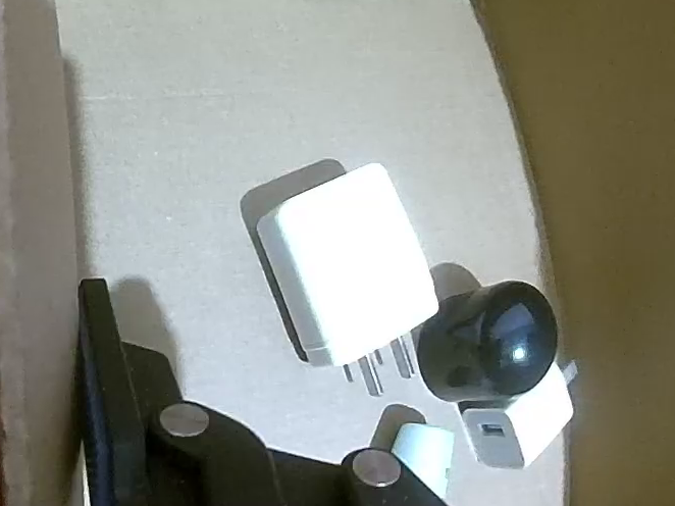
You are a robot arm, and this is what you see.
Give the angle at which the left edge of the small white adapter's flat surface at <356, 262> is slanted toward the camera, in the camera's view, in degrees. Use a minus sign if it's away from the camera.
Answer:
27
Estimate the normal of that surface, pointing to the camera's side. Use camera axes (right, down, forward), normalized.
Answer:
x=0.42, y=-0.19, z=-0.89
